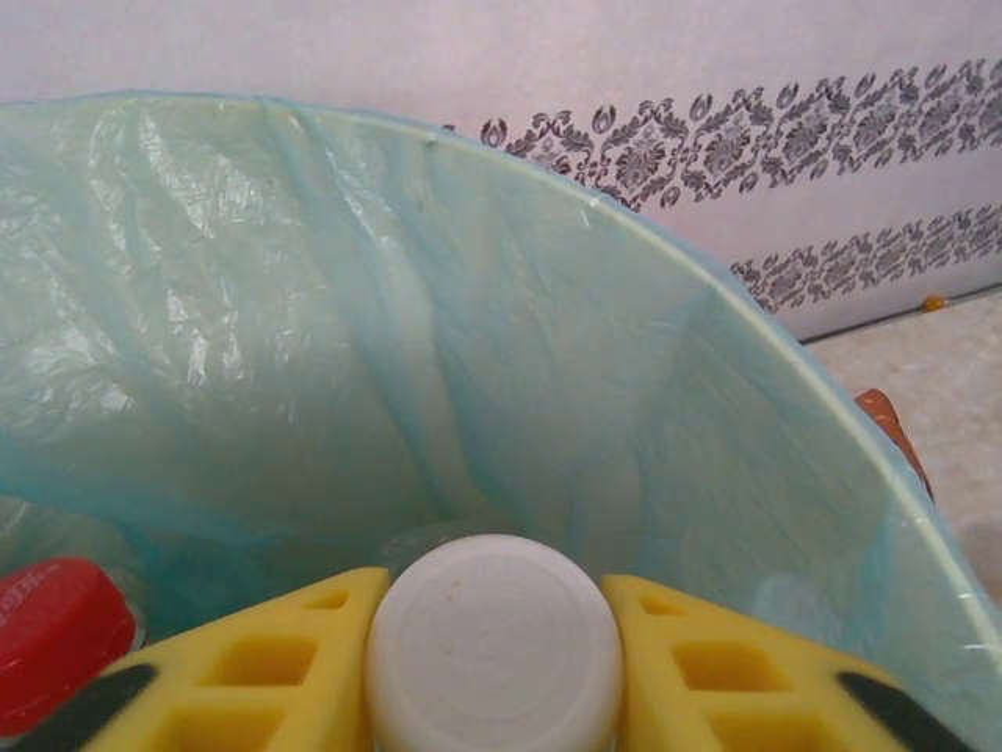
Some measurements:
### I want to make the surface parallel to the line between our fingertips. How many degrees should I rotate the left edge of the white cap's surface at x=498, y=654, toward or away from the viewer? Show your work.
Normal (right, down, forward): [0.02, -0.66, -0.75]
Line between the fingertips: [1.00, 0.01, 0.01]
Result: 0 degrees

